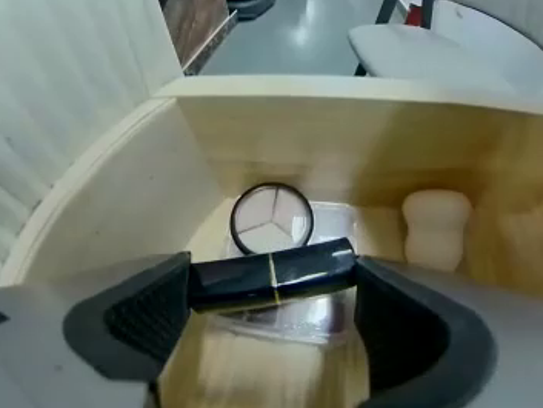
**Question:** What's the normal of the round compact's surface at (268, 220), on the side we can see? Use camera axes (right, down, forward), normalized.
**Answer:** x=-0.12, y=-0.19, z=-0.97

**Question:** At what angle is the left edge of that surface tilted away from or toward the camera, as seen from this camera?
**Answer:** 7 degrees away.

